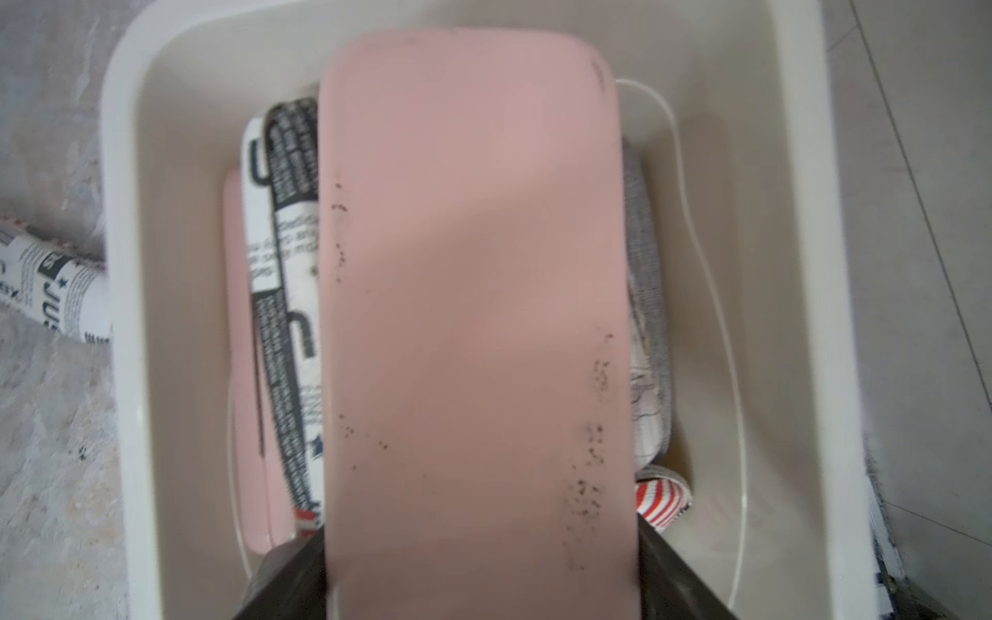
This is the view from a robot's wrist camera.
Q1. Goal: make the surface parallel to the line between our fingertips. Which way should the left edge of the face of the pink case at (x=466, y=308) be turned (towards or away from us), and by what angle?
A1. Turn it away from us by 4°

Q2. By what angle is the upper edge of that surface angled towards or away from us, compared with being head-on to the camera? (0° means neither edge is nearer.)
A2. Away by 5°

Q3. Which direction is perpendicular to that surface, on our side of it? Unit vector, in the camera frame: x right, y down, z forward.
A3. x=0.12, y=-0.08, z=-0.99

